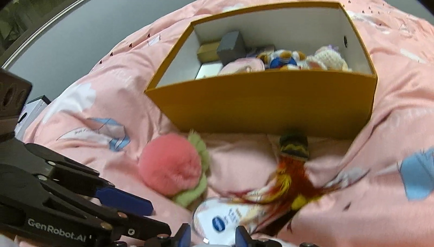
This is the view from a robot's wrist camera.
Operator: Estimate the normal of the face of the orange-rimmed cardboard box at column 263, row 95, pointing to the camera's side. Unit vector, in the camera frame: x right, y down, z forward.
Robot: (-0.27, 0.79, -0.55)
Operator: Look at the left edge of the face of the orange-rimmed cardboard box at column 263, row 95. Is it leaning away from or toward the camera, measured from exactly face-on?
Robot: Away from the camera
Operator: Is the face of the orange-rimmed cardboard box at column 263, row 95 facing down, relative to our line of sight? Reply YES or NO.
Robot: YES
